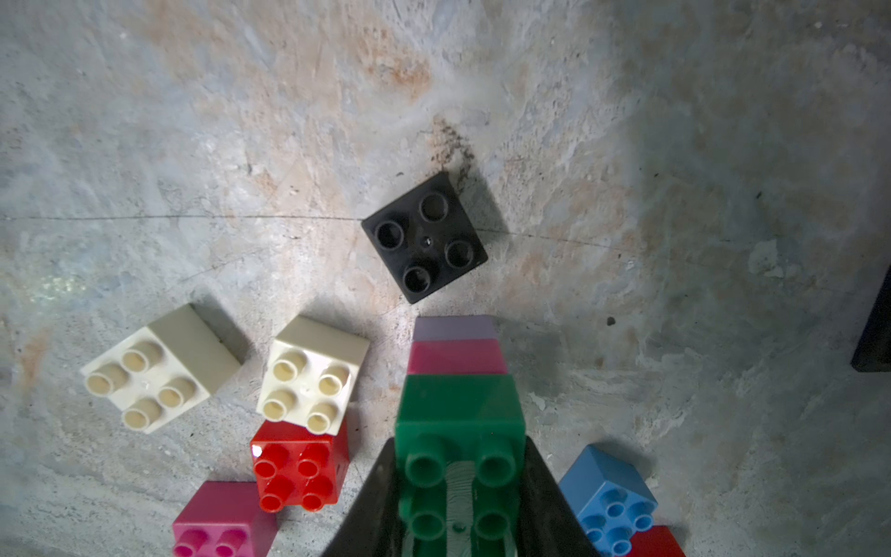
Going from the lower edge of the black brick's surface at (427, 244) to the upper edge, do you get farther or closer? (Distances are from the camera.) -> closer
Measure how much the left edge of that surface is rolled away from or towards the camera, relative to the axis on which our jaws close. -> towards by 3 degrees
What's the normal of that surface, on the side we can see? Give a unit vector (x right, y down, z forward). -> (0.03, 0.33, -0.94)
